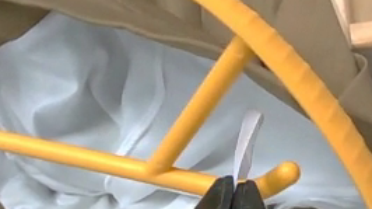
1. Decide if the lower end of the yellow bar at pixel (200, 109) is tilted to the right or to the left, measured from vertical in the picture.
to the left
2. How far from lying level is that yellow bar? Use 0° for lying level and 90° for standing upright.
36°
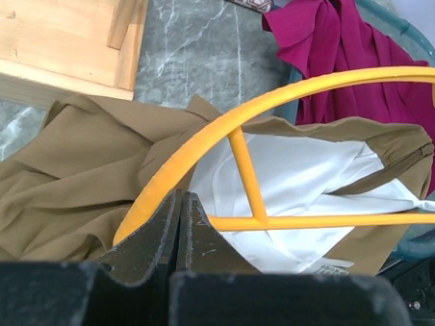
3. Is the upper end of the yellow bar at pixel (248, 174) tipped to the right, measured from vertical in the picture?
no
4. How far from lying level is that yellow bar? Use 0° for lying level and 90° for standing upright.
33°
